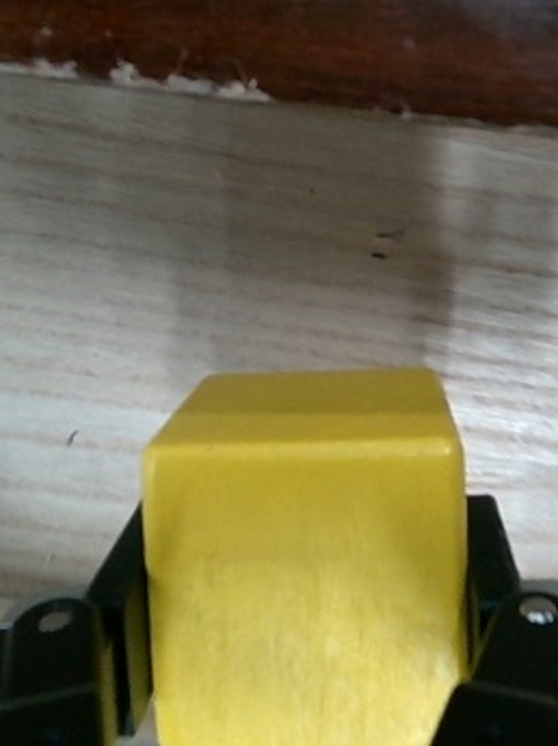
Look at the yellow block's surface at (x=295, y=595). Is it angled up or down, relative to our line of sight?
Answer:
down
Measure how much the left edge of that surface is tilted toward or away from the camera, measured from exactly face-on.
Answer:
6 degrees away from the camera
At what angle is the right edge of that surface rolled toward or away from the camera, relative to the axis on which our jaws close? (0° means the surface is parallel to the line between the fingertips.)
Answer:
1 degree toward the camera
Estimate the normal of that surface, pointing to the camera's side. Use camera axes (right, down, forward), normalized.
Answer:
[-0.12, 0.20, -0.97]
